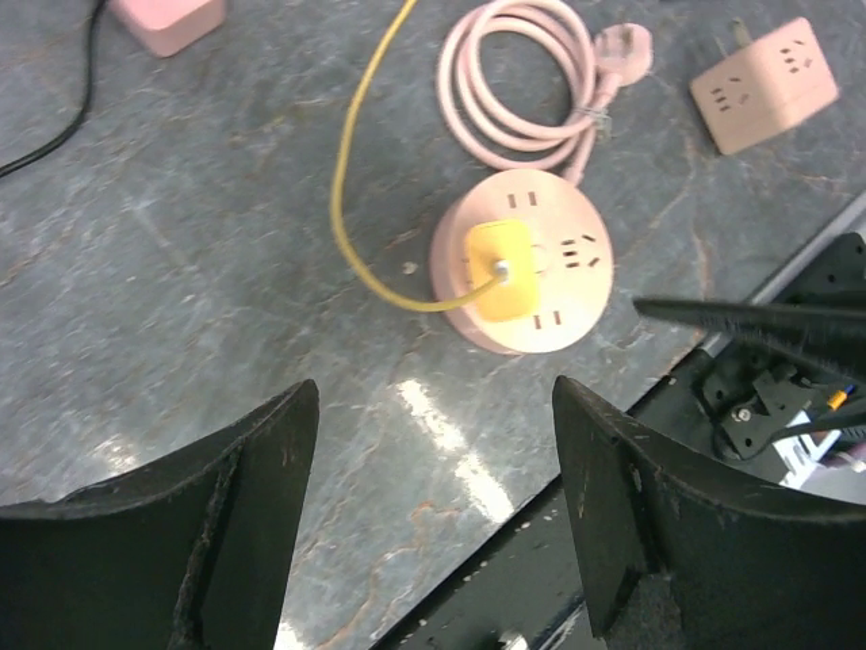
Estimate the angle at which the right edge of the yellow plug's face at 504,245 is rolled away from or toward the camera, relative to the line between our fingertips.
2 degrees toward the camera

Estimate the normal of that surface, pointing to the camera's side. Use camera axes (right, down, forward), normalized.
(-0.06, 0.10, -0.99)

